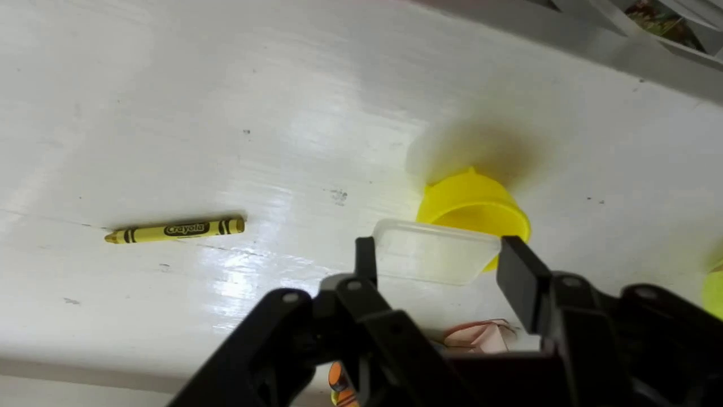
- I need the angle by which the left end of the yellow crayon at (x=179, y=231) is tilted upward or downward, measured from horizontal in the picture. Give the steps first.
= Ends: left (x=105, y=238); right (x=244, y=225)
Result: 5° down
